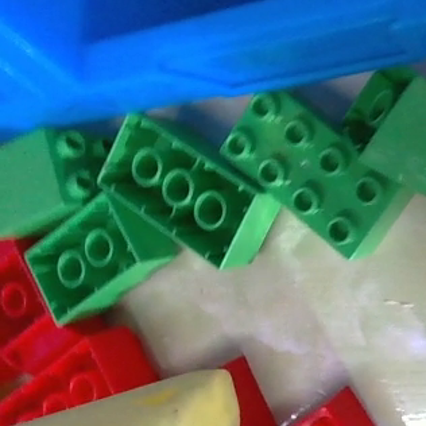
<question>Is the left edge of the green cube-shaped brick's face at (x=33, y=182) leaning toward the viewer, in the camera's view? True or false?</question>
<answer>false</answer>
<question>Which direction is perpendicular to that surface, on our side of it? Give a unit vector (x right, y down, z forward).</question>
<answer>(-0.60, 0.04, -0.80)</answer>
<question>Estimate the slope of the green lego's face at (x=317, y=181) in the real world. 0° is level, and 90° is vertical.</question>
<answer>2°</answer>
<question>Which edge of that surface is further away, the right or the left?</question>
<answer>left</answer>
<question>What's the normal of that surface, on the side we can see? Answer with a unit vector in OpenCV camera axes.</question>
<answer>(-0.63, 0.02, -0.78)</answer>
